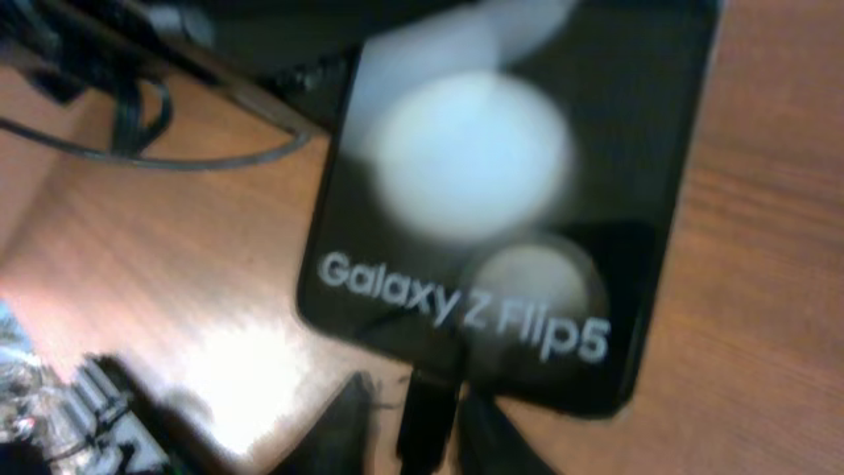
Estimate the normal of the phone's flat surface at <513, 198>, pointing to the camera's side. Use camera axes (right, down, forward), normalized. [-0.30, -0.13, -0.94]
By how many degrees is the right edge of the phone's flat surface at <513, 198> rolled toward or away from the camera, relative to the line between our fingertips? 18 degrees toward
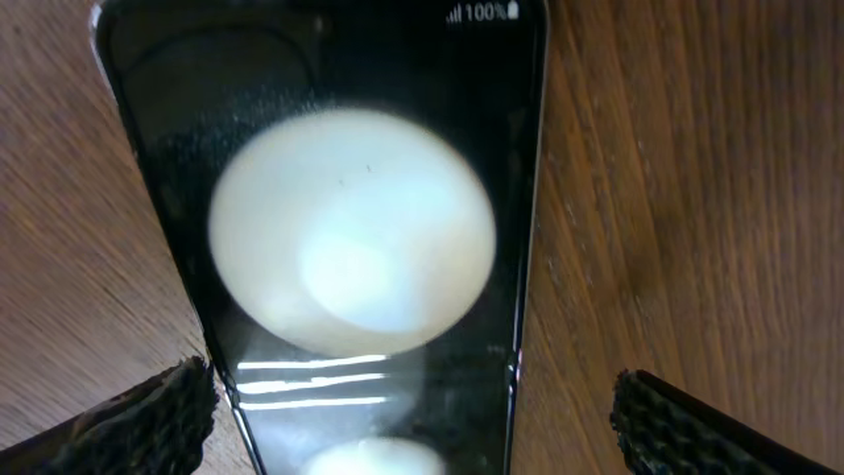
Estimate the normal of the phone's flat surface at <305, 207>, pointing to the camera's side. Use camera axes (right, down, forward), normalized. [0.06, 0.45, -0.89]
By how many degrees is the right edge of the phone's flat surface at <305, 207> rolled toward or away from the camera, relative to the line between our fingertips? 4 degrees away
